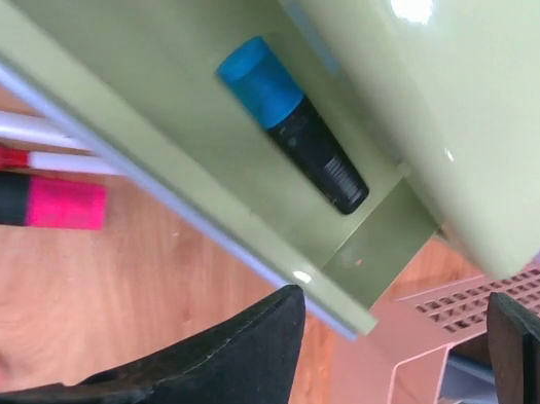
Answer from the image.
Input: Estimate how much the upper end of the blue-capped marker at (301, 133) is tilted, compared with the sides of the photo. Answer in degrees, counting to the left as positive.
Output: 38
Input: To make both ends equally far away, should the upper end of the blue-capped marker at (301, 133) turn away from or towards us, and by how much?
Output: Turn it away from us by 28 degrees
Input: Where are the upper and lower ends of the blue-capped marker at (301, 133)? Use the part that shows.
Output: (236, 49) and (358, 207)
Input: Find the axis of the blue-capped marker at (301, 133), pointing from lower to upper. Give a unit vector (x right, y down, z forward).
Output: [-0.59, -0.62, -0.52]
